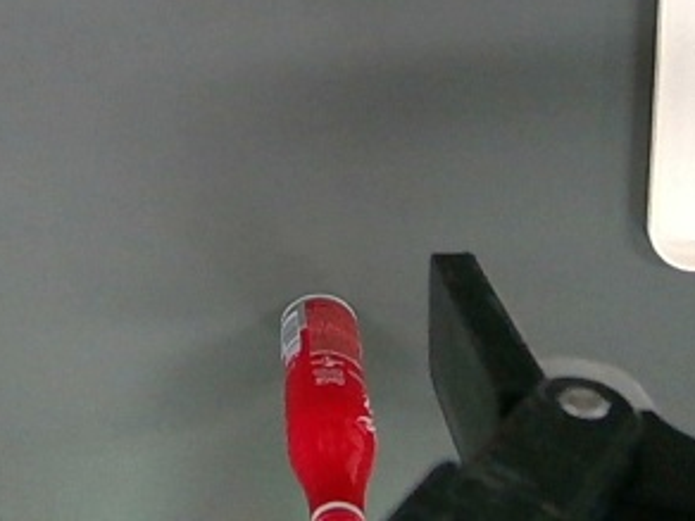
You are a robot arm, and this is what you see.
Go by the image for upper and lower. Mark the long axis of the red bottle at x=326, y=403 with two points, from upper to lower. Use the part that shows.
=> x=317, y=295 and x=336, y=520
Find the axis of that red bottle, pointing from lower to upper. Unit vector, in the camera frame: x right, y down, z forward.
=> x=-0.07, y=-0.53, z=0.84
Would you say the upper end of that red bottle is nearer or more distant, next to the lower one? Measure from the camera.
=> more distant
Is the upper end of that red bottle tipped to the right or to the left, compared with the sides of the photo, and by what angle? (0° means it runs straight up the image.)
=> 5 deg left
